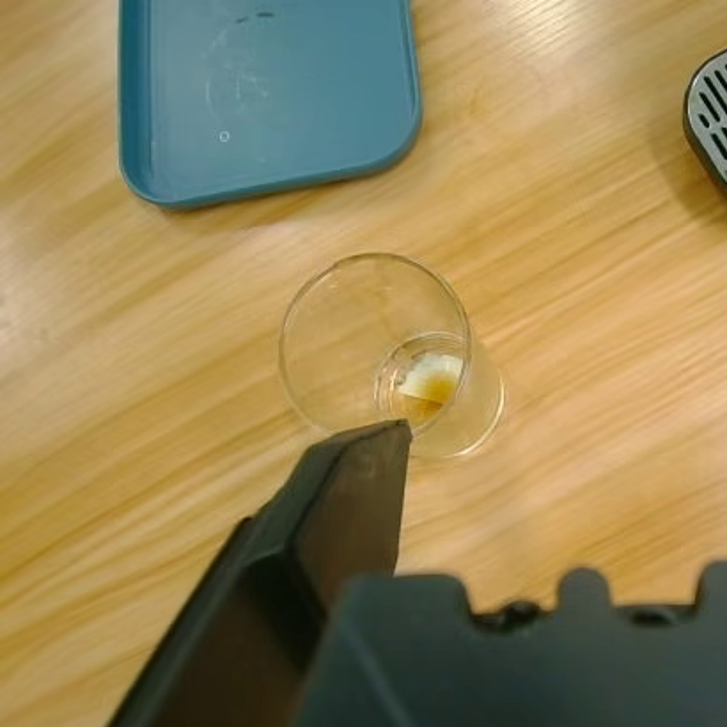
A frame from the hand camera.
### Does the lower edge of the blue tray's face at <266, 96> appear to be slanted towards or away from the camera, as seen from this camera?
Towards the camera.

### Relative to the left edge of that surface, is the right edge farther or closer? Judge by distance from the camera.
Closer.

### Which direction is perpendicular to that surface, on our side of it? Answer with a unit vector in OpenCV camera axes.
[-0.41, -0.25, -0.88]

